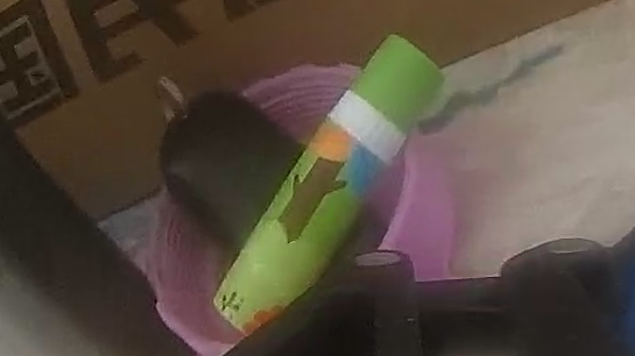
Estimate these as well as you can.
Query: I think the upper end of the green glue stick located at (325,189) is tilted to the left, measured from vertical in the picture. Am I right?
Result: No.
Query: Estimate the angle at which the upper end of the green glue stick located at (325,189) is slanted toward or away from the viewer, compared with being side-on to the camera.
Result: 1 degree toward.
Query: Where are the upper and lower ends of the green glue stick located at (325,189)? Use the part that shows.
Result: (421,52) and (239,330)
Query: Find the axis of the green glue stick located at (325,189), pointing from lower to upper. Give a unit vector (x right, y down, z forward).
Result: [0.60, -0.80, -0.01]
